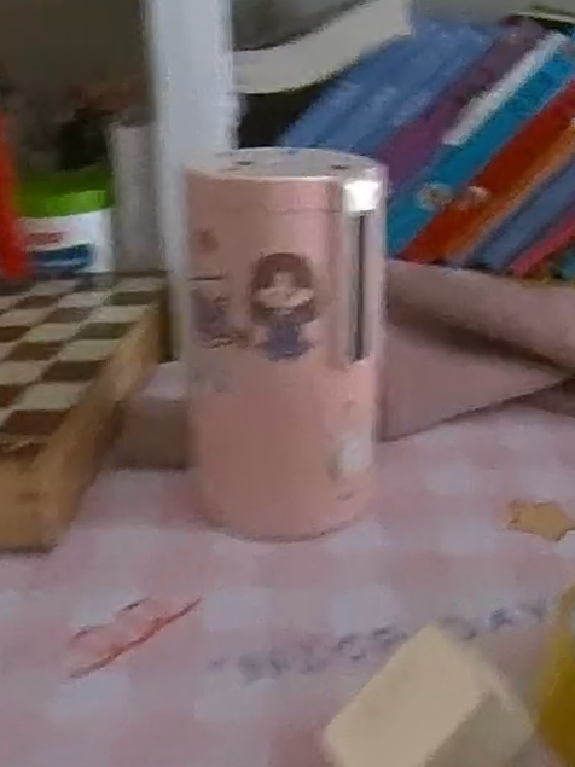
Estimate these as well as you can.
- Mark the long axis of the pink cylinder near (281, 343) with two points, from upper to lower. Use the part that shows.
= (279, 149) and (281, 538)
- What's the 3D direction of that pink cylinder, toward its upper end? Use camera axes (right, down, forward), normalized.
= x=0.00, y=-0.92, z=-0.40
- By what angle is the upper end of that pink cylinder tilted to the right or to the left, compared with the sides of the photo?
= 0 degrees
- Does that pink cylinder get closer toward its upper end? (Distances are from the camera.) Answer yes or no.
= Yes
